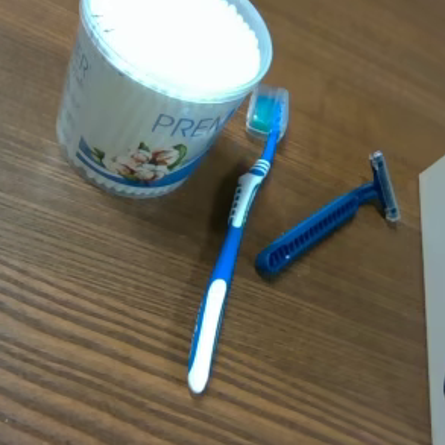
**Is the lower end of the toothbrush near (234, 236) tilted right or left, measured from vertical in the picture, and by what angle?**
left by 17 deg

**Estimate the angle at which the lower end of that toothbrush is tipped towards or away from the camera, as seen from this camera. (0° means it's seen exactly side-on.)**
towards by 38 deg

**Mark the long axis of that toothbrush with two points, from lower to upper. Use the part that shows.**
(187, 391) and (279, 89)

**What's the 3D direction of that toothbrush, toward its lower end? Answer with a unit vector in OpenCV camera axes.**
[-0.26, 0.78, -0.57]

